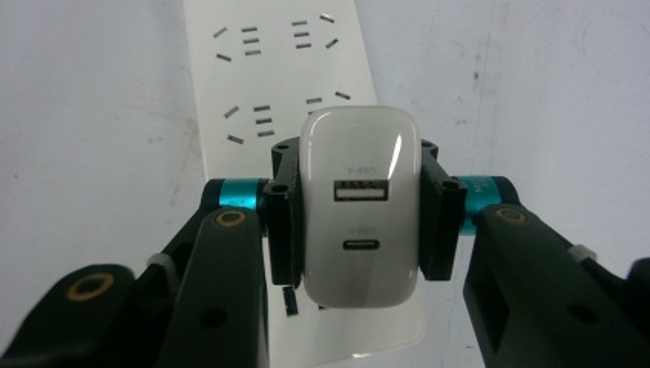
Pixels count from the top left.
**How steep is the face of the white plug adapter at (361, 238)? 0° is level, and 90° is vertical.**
19°

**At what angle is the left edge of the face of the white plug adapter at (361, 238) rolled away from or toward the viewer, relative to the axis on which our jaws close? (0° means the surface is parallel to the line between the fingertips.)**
2° away from the viewer

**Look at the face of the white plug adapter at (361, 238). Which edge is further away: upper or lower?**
The lower edge

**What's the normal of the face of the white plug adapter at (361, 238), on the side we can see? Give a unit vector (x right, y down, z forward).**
[-0.02, 0.15, -0.99]

